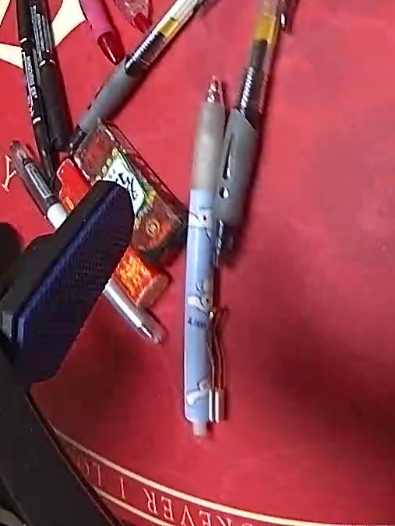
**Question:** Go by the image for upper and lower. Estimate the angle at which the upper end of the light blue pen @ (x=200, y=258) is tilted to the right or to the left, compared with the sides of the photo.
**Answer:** 2 degrees right

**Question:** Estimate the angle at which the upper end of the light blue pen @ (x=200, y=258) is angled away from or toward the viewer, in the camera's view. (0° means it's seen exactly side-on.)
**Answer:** 5 degrees toward

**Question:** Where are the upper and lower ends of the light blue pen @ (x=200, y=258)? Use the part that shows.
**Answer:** (x=211, y=77) and (x=201, y=437)

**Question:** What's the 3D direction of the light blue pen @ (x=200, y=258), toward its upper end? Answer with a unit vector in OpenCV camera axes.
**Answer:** [0.05, -1.00, -0.08]

